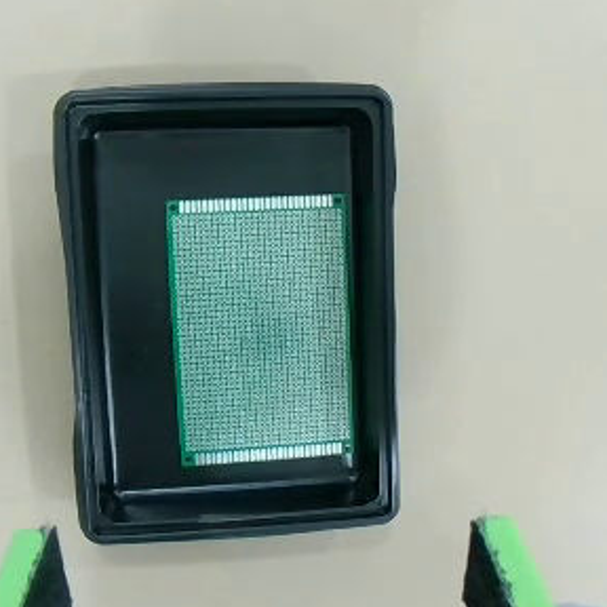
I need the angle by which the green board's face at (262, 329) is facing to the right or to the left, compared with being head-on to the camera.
7° right

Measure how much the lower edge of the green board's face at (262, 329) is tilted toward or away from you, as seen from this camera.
7° away

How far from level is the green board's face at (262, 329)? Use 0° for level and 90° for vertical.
1°

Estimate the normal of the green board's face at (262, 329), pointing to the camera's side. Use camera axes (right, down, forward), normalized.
(0.17, 0.09, -0.98)

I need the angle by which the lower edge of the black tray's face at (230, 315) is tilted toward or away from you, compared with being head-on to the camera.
6° away

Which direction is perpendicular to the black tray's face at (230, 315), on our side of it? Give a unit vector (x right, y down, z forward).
(0.17, 0.09, -0.98)

